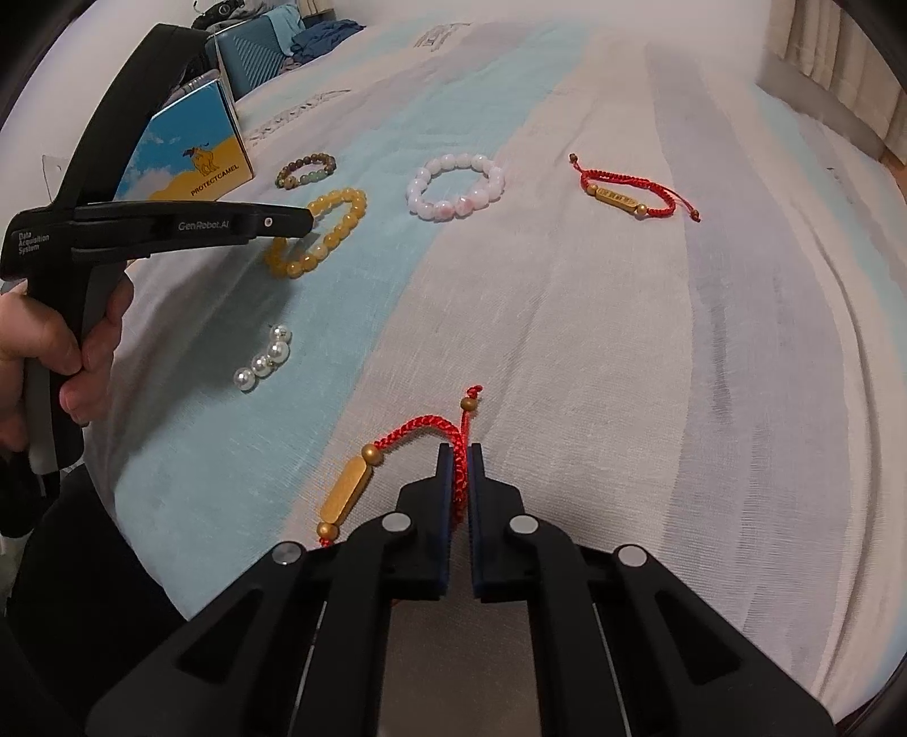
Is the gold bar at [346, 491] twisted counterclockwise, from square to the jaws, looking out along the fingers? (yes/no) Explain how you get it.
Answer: Ends: upper [365, 459]; lower [327, 523]
Axis, lower to upper (right, down, forward): (0.48, -0.80, 0.36)
Fingers: (0.02, -0.26, 0.97)
Result: No.
